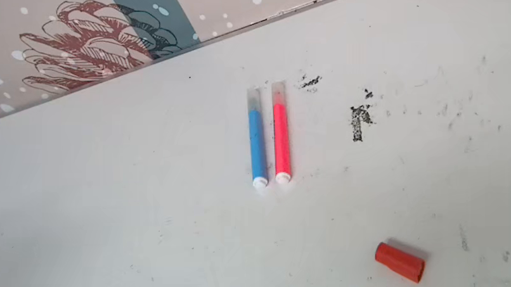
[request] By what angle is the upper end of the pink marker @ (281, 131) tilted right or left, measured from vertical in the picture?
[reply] 3 degrees left
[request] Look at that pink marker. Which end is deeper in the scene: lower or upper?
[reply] the upper end
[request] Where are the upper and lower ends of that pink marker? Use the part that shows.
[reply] (278, 81) and (284, 182)
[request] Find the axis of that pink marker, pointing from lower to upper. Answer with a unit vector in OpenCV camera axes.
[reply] [-0.01, -0.75, 0.67]
